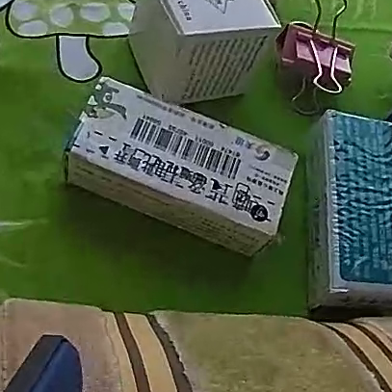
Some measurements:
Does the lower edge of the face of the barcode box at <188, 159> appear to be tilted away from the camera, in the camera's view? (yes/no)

no

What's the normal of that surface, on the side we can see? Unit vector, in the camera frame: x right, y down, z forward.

[0.21, -0.38, -0.90]

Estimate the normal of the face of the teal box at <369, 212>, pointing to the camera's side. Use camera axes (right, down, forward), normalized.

[0.15, -0.42, -0.90]

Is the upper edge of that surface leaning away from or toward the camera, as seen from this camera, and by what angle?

away from the camera by 25 deg

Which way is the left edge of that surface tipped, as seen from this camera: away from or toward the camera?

toward the camera

